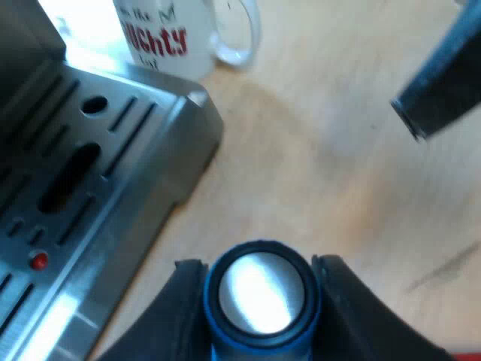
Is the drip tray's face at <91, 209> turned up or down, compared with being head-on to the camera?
up
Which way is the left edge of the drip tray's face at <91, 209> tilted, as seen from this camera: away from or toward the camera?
away
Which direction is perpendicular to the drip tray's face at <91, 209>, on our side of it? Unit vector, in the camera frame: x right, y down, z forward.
[-0.08, -0.55, -0.83]
